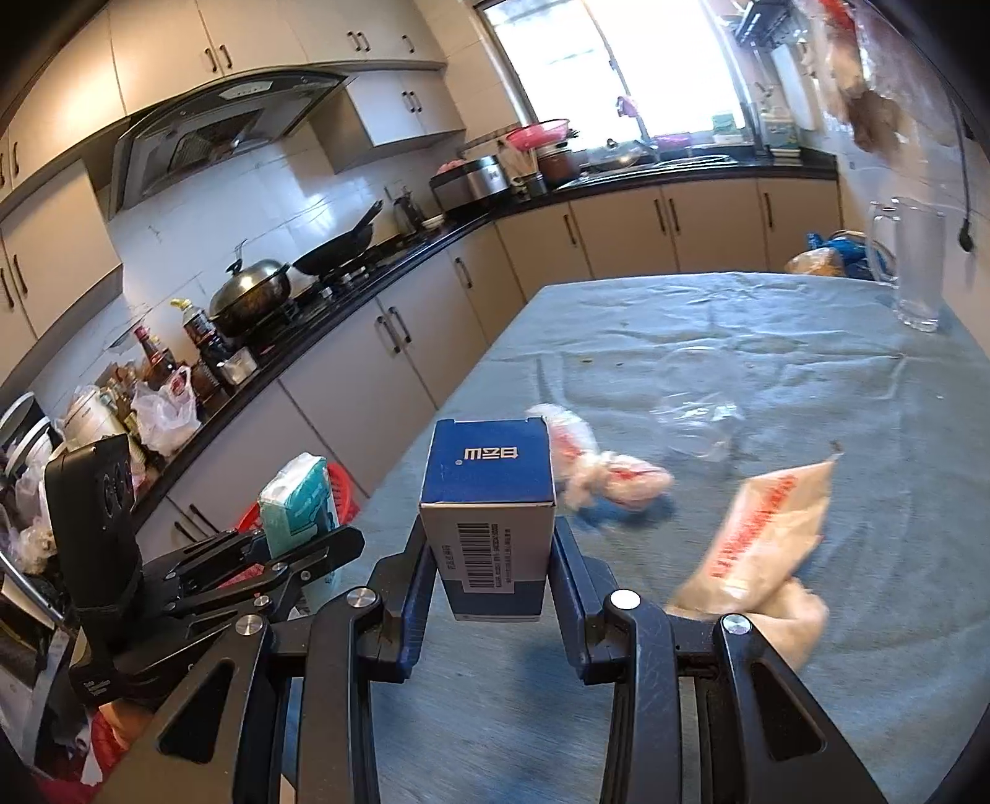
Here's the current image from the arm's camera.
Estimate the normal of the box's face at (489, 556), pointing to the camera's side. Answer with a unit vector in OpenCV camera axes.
x=-0.01, y=0.57, z=-0.82
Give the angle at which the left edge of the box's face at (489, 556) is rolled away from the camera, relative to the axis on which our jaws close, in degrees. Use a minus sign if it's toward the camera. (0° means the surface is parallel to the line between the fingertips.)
2
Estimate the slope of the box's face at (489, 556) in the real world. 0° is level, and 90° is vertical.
90 degrees
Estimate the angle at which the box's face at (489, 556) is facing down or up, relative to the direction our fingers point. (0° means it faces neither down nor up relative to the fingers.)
24 degrees down
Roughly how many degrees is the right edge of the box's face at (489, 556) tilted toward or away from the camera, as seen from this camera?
3 degrees toward
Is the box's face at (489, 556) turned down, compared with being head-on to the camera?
yes
